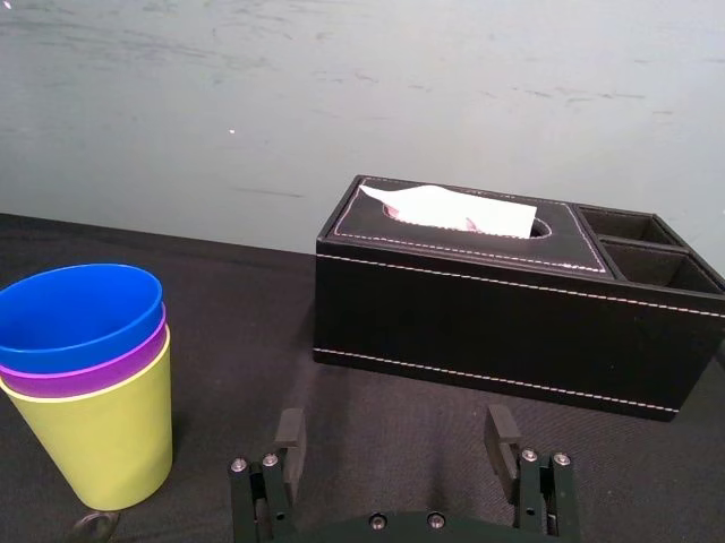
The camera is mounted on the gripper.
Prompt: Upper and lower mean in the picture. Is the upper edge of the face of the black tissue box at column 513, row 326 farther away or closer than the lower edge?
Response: Closer.

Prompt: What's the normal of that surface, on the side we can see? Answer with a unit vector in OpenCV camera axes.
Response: [-0.17, 0.49, -0.86]

